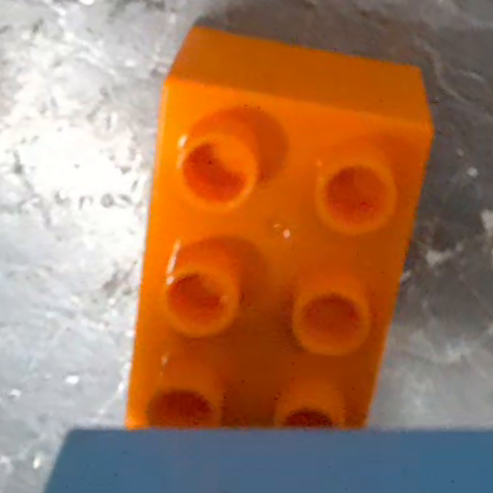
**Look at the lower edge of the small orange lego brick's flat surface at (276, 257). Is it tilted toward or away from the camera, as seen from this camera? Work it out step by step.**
Normal (right, down, forward): x=-0.09, y=0.47, z=-0.88
Result: away

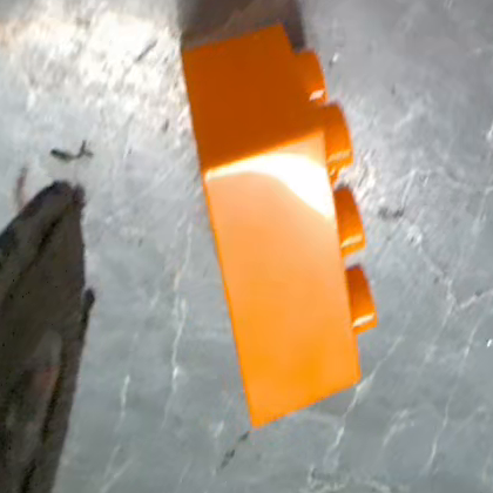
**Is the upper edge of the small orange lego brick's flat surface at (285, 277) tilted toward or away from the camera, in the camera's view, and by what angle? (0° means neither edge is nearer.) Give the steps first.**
Normal (right, down, forward): x=0.16, y=0.65, z=-0.75
Result: toward by 43°

